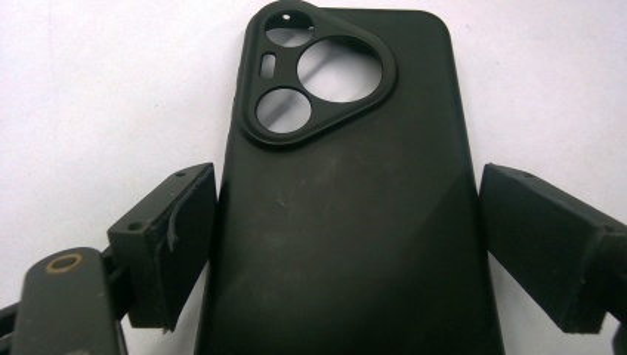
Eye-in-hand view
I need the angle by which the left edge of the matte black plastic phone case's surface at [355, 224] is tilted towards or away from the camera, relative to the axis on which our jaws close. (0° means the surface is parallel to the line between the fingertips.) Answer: towards by 1°
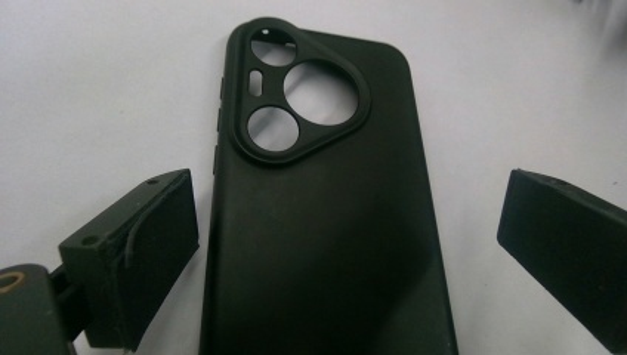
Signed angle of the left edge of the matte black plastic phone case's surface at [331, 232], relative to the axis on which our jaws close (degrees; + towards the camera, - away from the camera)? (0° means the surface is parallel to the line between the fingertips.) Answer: 13
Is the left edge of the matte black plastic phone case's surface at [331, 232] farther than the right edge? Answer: no
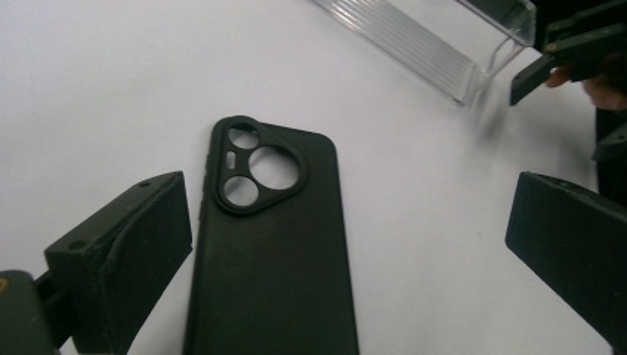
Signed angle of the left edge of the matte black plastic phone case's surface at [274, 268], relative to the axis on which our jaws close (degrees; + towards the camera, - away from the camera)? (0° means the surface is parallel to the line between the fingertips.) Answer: 20
